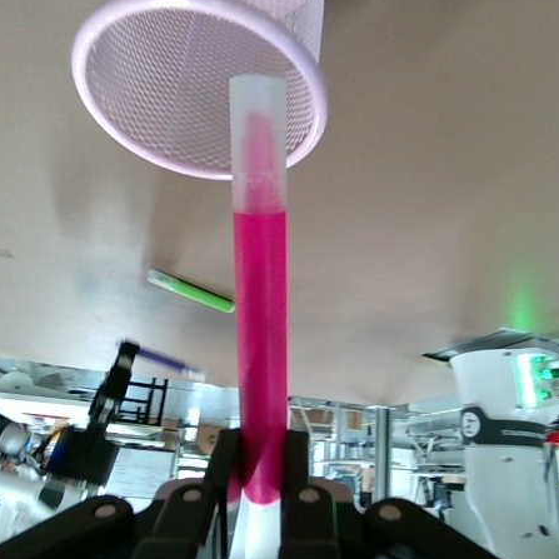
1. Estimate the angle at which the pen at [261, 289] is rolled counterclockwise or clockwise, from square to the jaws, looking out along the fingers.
0 deg
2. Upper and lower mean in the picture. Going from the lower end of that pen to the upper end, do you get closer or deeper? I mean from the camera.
closer
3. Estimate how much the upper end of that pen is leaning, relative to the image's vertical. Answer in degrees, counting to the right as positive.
-2
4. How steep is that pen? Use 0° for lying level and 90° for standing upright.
52 deg
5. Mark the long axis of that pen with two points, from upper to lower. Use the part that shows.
[255, 74] and [266, 505]
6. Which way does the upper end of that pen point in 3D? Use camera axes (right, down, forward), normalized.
x=-0.02, y=-0.97, z=-0.25
